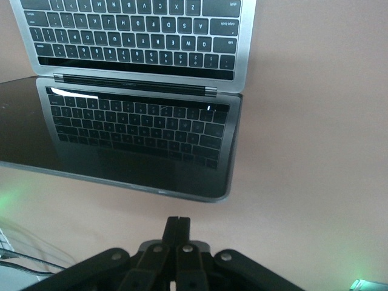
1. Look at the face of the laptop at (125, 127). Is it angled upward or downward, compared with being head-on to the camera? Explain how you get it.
Normal (right, down, forward): (0.03, -0.88, -0.47)
Result: up
